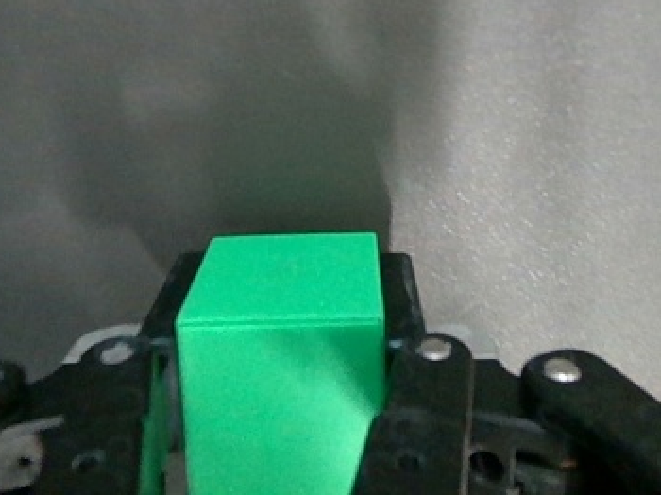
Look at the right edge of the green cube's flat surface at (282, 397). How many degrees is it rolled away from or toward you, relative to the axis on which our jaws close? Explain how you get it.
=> Normal (right, down, forward): (0.04, 0.40, -0.92)
Line between the fingertips: (1.00, -0.02, -0.02)
Result: Away by 3°
